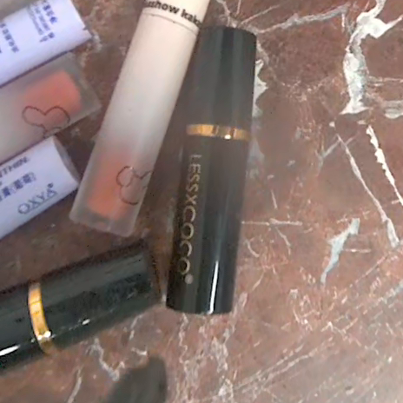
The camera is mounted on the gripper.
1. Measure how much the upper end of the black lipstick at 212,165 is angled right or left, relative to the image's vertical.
Right by 5°
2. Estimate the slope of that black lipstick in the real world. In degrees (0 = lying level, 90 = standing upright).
1°
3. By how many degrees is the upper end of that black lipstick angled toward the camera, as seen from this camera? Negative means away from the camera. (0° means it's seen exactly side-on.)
-4
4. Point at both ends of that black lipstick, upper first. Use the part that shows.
223,27 and 200,313
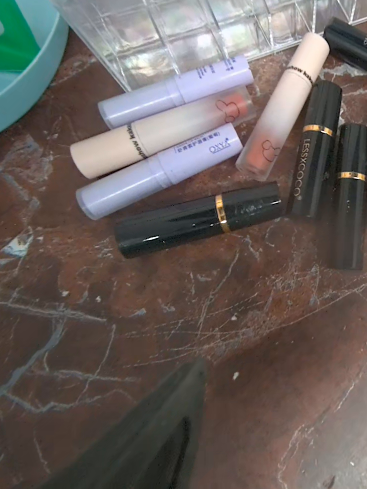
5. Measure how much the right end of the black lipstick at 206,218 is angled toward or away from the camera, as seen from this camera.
Toward by 12°
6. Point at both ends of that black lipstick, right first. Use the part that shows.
281,198 and 116,241
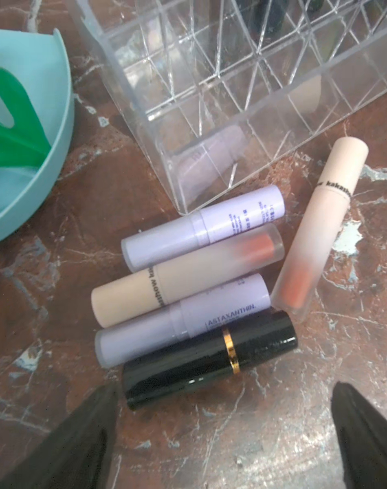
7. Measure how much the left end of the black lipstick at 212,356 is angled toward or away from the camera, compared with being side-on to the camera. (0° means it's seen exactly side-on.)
Away by 4°
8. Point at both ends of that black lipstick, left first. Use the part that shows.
123,390 and 293,325
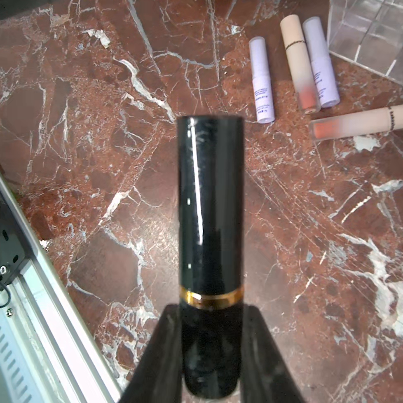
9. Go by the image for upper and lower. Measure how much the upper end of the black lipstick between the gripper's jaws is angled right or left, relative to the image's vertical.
Right by 1°
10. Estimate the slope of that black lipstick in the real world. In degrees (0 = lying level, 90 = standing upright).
13°
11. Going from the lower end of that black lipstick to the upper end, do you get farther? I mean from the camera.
No
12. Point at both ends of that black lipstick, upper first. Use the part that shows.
213,115 and 209,399
